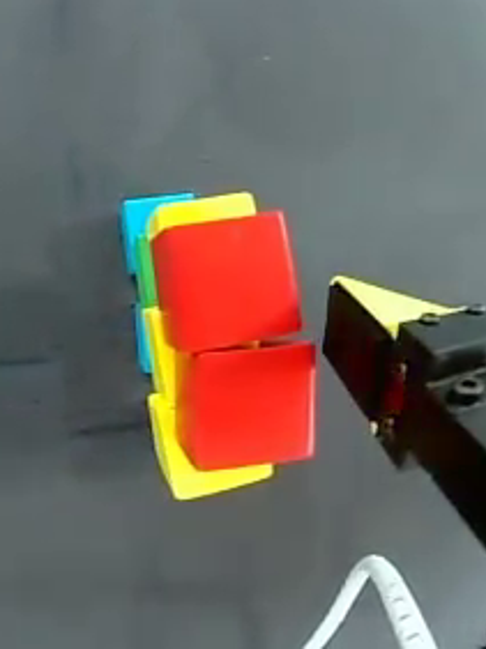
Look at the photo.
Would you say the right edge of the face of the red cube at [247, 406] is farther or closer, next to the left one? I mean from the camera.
Farther

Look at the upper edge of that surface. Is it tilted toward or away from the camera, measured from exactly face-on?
Toward

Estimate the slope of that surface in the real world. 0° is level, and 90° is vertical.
4 degrees

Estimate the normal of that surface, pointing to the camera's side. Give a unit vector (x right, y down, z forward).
(0.24, 0.09, -0.97)

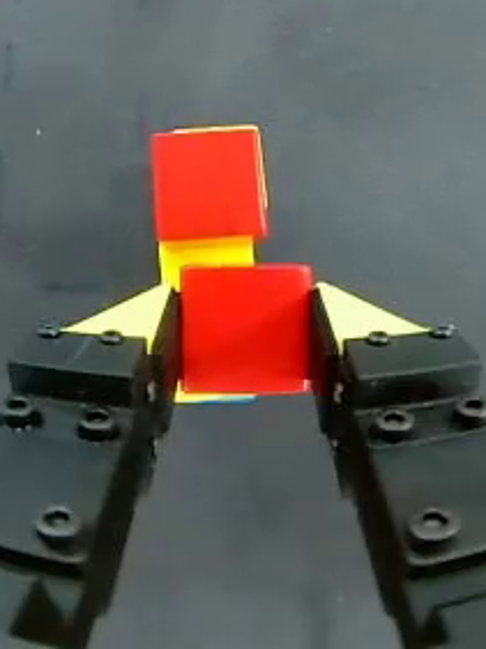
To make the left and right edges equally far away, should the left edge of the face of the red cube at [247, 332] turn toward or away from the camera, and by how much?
0 degrees

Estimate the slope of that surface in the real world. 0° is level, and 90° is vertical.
8 degrees

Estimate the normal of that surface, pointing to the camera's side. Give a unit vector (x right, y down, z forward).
(-0.01, 0.19, -0.98)

